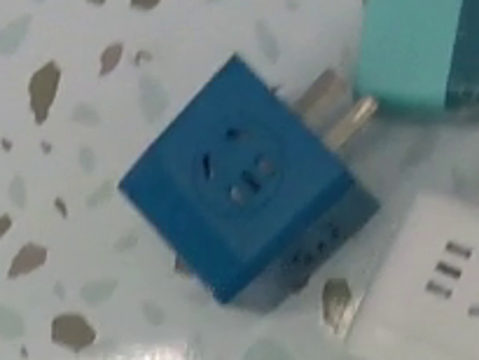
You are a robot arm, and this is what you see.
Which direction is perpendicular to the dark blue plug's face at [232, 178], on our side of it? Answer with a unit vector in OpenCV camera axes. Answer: x=-0.30, y=-0.18, z=-0.94
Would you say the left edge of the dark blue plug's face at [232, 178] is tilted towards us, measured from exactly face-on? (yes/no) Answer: No.
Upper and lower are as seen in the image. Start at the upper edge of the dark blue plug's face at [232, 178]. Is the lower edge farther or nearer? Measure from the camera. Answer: Nearer.
